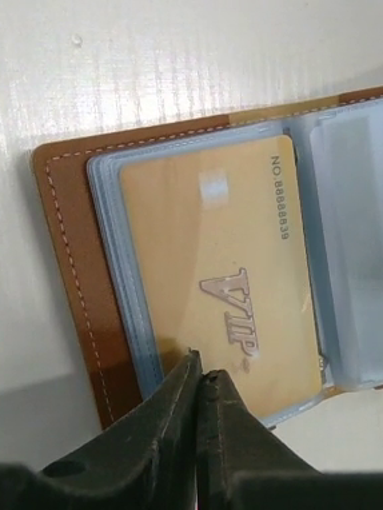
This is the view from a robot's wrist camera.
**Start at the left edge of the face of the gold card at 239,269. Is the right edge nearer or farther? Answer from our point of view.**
Farther.

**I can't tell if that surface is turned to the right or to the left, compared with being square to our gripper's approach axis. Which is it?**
Right.

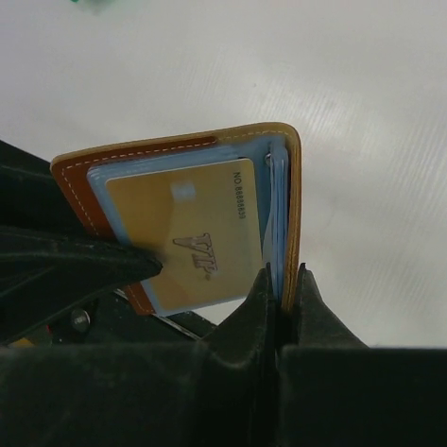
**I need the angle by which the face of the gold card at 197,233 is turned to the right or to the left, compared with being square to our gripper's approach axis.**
Right by 13 degrees.

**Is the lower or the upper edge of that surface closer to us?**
Upper.

